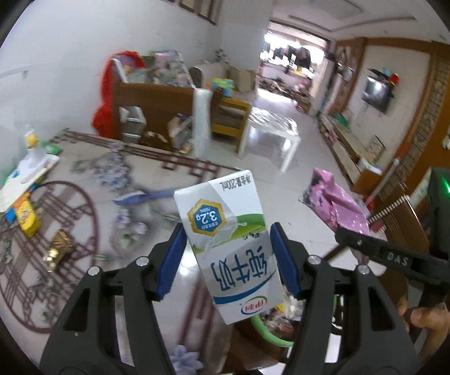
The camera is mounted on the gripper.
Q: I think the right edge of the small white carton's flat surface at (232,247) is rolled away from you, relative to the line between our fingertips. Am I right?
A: yes
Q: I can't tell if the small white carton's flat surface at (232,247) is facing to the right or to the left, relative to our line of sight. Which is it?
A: right
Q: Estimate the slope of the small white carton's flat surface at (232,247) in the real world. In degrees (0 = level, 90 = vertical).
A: 44 deg
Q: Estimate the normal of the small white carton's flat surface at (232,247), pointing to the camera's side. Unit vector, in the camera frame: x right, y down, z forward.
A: [0.17, -0.03, -0.99]
